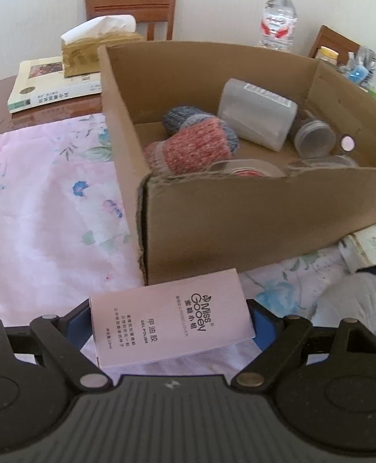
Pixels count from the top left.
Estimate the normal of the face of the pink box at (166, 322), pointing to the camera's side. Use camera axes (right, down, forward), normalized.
x=0.09, y=-0.48, z=-0.87

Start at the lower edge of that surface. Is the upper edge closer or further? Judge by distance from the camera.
further

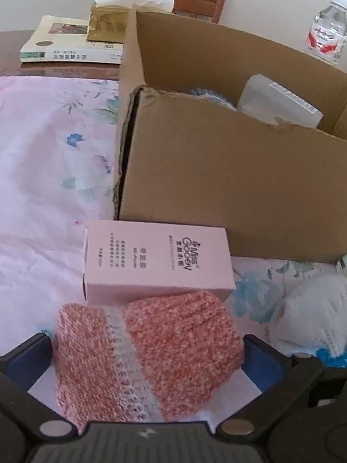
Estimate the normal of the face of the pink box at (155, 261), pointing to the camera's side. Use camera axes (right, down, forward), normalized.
x=0.23, y=-0.53, z=-0.81

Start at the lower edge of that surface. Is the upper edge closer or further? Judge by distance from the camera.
further

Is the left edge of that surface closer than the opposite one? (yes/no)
yes

